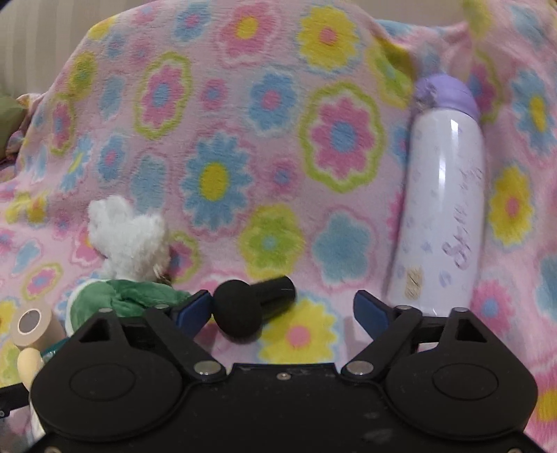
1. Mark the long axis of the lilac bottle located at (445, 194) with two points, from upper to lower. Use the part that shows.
(444, 73) and (423, 314)
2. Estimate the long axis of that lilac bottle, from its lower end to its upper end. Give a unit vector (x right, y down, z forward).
x=0.25, y=-0.96, z=0.11
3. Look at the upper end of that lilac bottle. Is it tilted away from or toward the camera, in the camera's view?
Away.
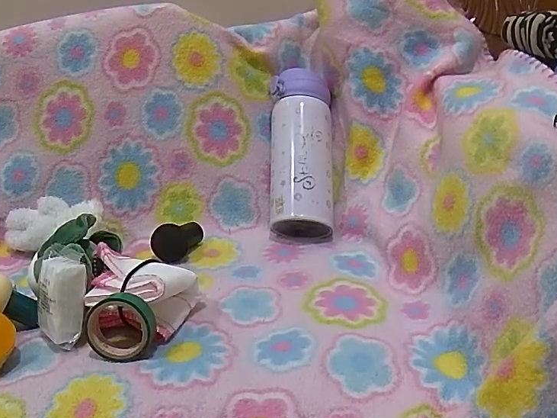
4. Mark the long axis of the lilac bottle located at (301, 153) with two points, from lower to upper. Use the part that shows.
(301, 241) and (299, 67)
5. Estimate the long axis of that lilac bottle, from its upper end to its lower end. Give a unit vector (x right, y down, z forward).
x=-0.03, y=0.93, z=-0.37
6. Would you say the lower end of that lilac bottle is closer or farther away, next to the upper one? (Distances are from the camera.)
Closer.
